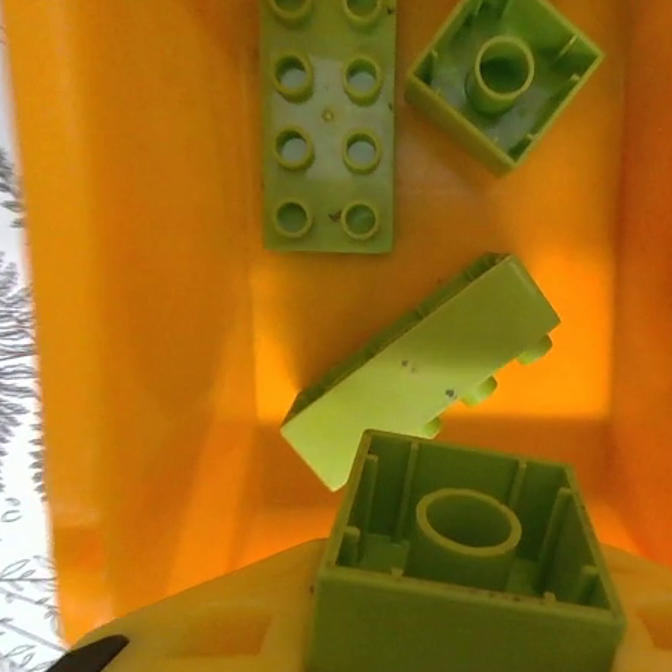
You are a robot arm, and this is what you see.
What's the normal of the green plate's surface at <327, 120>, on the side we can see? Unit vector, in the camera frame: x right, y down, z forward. x=-0.11, y=0.17, z=-0.98
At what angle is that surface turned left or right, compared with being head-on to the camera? Left by 7 degrees.
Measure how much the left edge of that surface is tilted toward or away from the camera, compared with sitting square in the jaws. Toward by 4 degrees.
